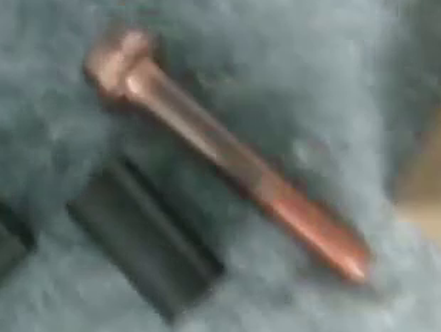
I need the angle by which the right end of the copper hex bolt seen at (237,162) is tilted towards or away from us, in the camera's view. 2° away
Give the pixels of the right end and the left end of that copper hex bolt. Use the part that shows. (370,273) and (96,43)
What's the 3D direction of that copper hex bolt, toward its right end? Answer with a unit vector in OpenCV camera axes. x=0.77, y=0.63, z=0.02
